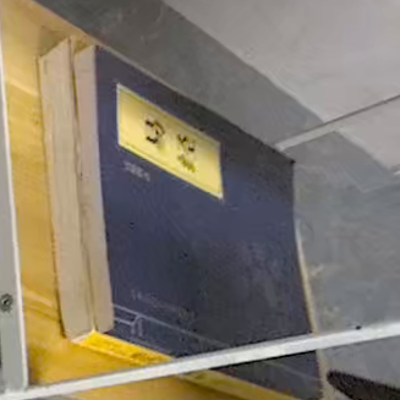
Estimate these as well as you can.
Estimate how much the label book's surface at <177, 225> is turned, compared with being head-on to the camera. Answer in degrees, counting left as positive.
-63
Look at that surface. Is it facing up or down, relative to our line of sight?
Up.
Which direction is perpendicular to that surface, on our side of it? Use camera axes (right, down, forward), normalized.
x=0.87, y=-0.27, z=-0.41
